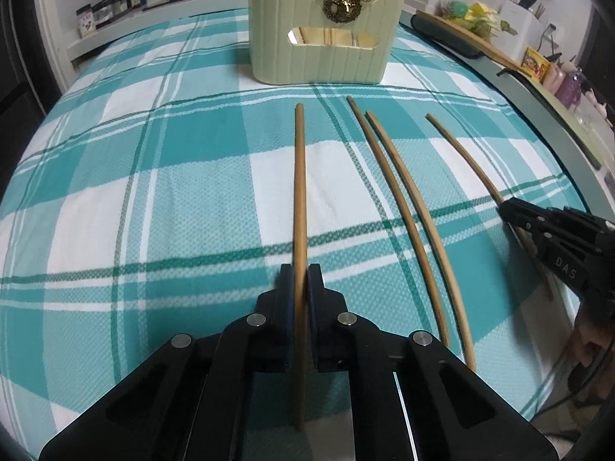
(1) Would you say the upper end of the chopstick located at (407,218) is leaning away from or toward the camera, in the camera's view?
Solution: away from the camera
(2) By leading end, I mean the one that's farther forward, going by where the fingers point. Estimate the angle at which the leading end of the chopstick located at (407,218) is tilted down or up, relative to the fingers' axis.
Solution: 42 degrees up
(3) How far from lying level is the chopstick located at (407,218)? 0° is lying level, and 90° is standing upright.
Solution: 1 degree
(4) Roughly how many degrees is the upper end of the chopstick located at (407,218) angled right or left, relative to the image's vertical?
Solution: 22 degrees left
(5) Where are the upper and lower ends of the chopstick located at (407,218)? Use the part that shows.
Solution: (347,96) and (447,347)
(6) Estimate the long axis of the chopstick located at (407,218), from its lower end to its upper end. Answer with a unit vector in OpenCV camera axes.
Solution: x=-0.17, y=-0.87, z=0.46
